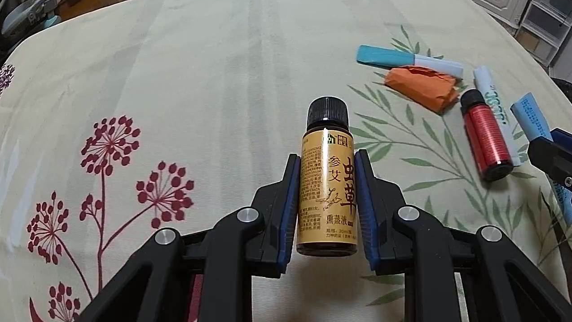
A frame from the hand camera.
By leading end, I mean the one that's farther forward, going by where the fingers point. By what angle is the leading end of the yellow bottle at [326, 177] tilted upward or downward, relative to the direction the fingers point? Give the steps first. Ends: upper [324, 97]; lower [328, 257]
Axis, lower to upper (right, down, forward): x=0.06, y=-0.88, z=0.46
Fingers: x=0.13, y=-0.49, z=0.86
Result: Up by 33°
